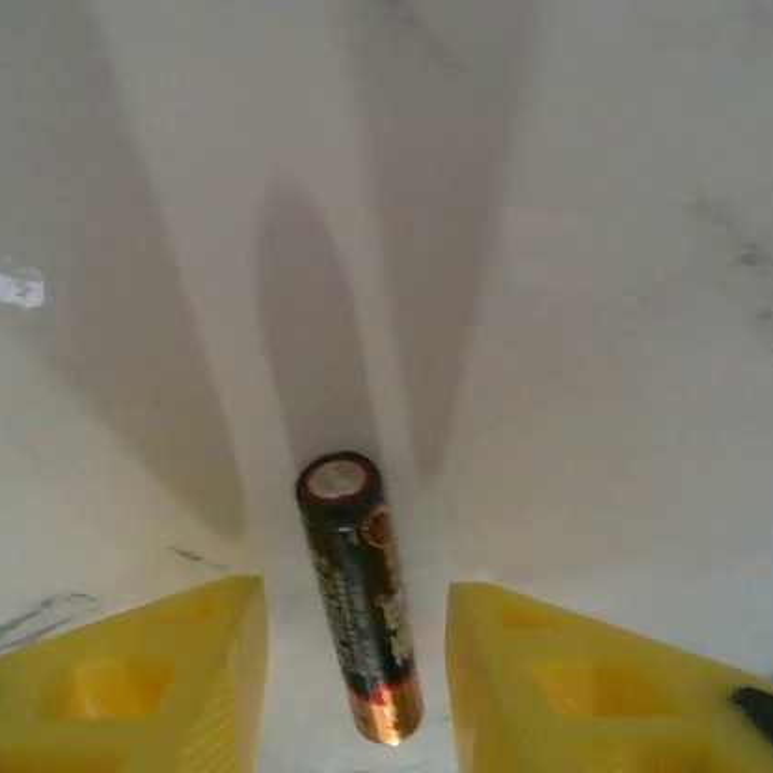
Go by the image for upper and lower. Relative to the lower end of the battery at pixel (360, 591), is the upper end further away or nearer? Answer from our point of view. nearer
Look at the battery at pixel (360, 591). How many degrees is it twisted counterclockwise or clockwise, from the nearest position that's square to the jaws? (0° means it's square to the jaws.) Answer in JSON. {"direction": "CCW", "degrees": 9}
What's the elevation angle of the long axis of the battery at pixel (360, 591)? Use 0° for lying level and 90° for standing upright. 3 degrees
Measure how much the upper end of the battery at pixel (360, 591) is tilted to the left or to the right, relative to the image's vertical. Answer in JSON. {"direction": "left", "degrees": 12}
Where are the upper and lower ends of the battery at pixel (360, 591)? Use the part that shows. (331, 454) and (393, 745)
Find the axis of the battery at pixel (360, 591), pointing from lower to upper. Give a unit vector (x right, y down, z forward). [-0.14, -0.85, -0.50]
